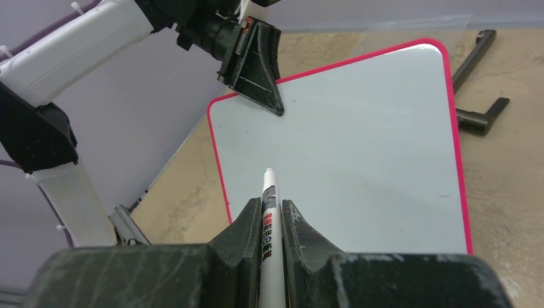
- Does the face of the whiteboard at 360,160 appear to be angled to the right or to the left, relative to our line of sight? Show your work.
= Normal (right, down, forward): (-0.51, 0.14, -0.85)
Result: left
